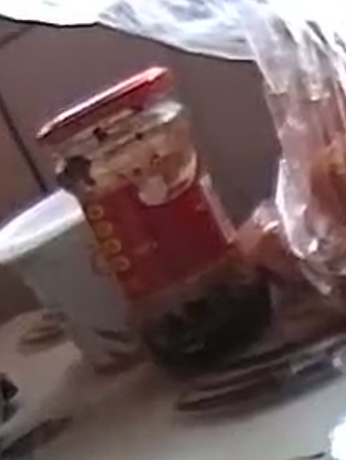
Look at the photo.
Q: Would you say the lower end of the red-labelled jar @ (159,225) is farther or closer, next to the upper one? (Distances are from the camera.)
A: farther
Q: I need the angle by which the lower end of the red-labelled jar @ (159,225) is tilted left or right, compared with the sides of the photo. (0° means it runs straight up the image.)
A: 24 deg right
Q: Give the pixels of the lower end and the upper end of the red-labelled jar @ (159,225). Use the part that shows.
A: (220,361) and (102,89)
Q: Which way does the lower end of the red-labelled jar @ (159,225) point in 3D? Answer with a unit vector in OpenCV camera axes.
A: x=0.41, y=0.89, z=0.21
